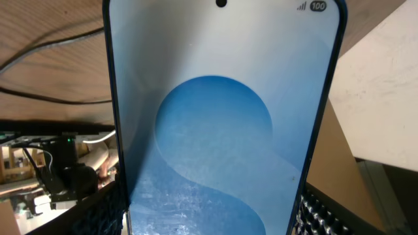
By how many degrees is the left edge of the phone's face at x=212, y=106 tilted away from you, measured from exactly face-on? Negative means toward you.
4
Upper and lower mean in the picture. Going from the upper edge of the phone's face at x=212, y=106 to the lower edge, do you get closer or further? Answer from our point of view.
Further
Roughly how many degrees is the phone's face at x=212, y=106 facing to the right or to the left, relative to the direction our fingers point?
4° to the left
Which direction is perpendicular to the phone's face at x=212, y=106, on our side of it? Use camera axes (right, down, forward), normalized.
[-0.08, 0.34, -0.94]
